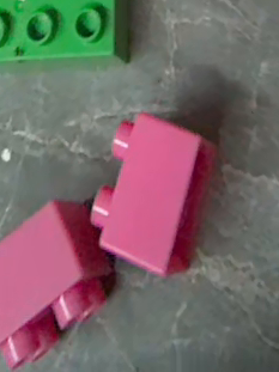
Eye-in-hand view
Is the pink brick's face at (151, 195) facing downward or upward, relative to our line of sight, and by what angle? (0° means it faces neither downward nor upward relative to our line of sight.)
up by 2°

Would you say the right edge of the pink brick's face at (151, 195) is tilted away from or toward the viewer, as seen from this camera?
toward

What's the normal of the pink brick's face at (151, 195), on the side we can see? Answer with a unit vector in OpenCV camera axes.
[-0.21, -0.04, -0.98]

